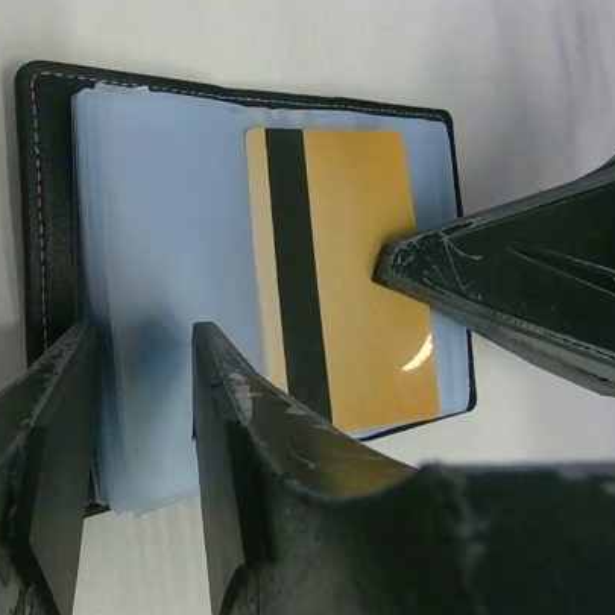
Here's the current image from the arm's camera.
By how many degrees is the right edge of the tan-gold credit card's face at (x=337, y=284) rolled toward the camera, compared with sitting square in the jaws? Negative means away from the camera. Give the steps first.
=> Normal (right, down, forward): [0.69, 0.00, -0.73]
Line between the fingertips: [0.97, -0.02, 0.24]
Result: -30
